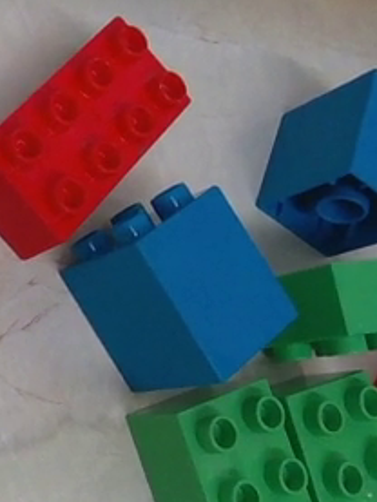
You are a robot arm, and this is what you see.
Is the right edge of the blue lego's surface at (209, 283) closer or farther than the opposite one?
Farther
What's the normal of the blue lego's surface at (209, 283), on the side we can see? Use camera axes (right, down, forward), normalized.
[0.65, -0.24, -0.72]
